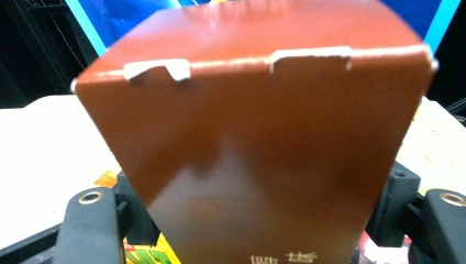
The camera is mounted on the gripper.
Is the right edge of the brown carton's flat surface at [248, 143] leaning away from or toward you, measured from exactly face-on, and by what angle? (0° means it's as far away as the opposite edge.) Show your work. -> Normal (right, down, forward): [-0.10, 0.61, -0.79]
Result: Toward me by 4 deg.
